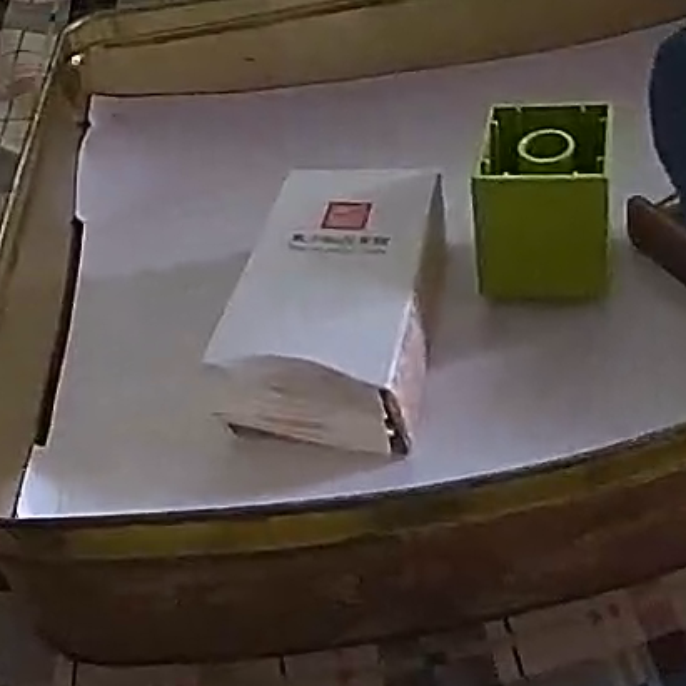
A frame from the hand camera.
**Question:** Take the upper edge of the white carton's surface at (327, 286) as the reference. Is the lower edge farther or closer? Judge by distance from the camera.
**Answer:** closer

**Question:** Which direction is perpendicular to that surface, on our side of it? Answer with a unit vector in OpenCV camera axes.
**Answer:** x=-0.08, y=-0.70, z=-0.71

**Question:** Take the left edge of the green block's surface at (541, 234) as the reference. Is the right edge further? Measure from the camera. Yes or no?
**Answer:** no

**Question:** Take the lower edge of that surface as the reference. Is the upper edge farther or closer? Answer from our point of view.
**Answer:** closer

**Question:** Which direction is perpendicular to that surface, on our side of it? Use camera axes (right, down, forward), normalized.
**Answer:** x=-0.29, y=0.68, z=-0.67

